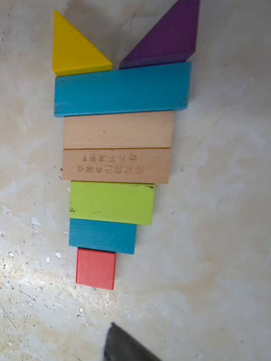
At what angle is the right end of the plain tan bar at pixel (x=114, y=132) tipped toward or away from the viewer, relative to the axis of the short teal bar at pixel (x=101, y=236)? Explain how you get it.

Ends: right (x=173, y=129); left (x=63, y=134)
Axis, left to right (right, down, forward): [0.99, 0.04, 0.11]
Other ends: right (x=136, y=240); left (x=69, y=233)
Other axis, left to right: [0.99, 0.04, 0.11]
Result: 0°.

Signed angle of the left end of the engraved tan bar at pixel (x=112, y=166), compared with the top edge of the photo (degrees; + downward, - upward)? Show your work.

Ends: left (x=62, y=164); right (x=170, y=168)
Result: -2

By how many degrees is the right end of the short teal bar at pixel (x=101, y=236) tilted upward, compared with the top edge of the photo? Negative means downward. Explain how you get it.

Ends: right (x=136, y=240); left (x=69, y=233)
Result: -6

